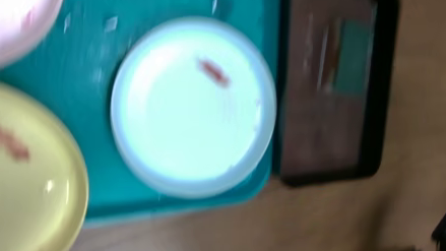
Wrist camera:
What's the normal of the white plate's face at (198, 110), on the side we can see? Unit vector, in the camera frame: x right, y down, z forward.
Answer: (0.41, 0.11, -0.91)
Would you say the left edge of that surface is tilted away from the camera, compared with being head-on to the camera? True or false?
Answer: false
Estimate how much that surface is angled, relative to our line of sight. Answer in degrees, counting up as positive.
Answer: -4
